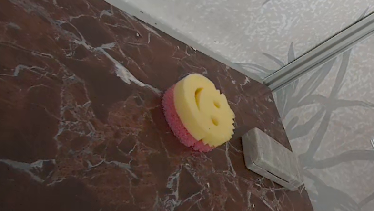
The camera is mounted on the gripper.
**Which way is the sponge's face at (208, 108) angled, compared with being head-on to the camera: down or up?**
up

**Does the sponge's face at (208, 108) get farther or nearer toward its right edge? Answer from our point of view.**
farther

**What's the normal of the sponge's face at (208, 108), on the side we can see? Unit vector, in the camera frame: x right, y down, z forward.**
[0.71, -0.45, -0.54]

